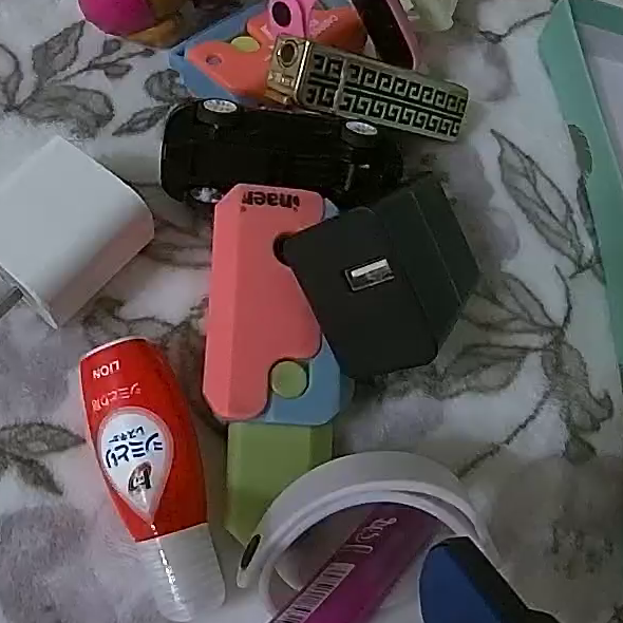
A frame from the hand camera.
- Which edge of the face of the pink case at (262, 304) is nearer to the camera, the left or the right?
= Left.
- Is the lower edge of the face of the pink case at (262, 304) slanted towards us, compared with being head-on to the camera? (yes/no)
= Yes.
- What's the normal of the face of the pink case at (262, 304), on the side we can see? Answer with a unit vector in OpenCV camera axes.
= x=0.21, y=-0.31, z=-0.93
